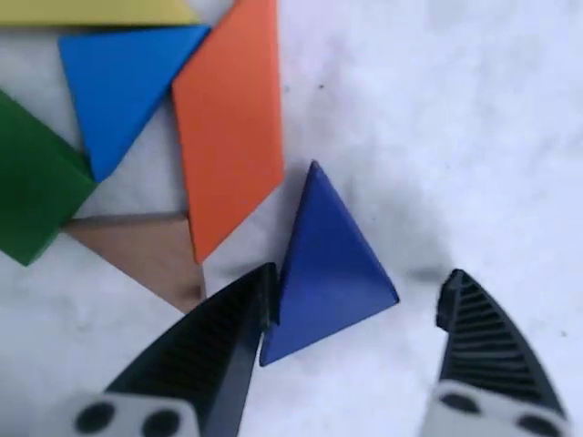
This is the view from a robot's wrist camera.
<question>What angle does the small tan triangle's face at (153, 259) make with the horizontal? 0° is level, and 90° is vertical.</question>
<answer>5 degrees.</answer>
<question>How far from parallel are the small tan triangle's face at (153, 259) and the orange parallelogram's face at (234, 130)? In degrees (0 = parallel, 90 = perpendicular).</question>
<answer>6 degrees.</answer>
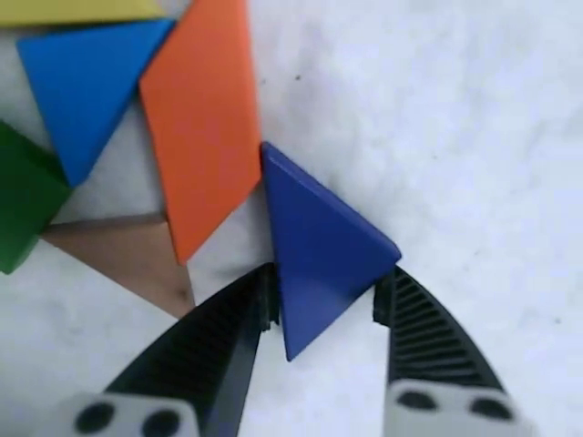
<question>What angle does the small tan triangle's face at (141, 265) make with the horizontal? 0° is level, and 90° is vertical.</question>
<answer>4 degrees.</answer>
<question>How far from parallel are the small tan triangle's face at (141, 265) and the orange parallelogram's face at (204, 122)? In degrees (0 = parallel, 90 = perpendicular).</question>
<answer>3 degrees.</answer>
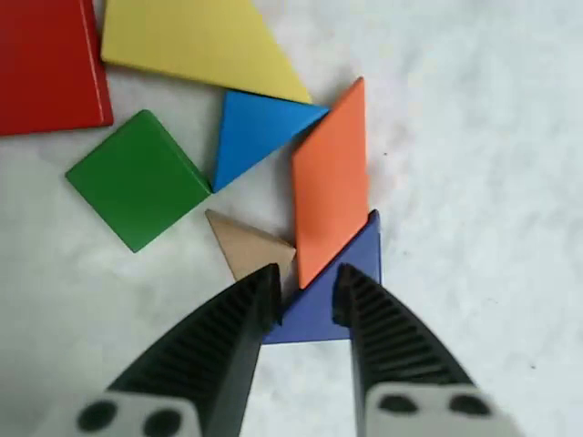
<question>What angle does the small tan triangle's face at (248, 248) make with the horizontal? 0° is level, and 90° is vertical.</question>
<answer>3 degrees.</answer>
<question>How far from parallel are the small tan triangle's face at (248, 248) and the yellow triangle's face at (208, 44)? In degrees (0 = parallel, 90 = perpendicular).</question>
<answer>4 degrees.</answer>
